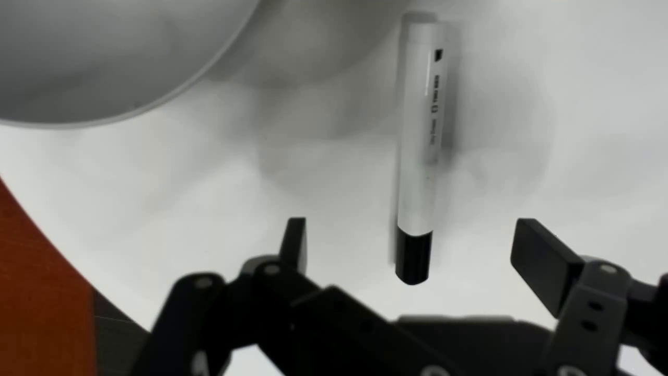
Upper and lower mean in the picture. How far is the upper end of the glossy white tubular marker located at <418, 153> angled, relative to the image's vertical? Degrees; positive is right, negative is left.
2
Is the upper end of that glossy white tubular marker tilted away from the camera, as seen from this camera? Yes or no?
no
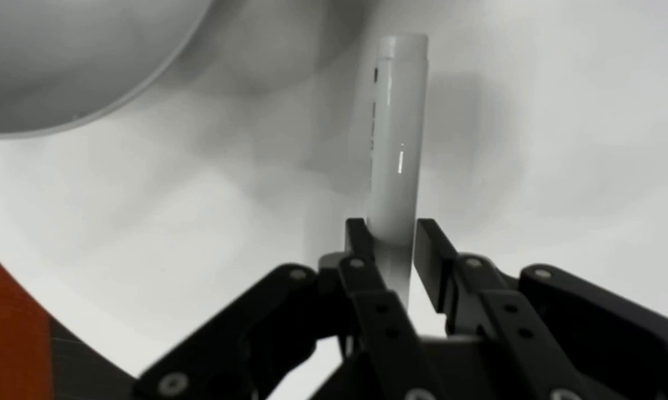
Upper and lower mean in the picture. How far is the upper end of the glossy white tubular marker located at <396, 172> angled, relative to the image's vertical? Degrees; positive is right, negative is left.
3
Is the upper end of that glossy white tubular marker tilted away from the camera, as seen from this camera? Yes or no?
no
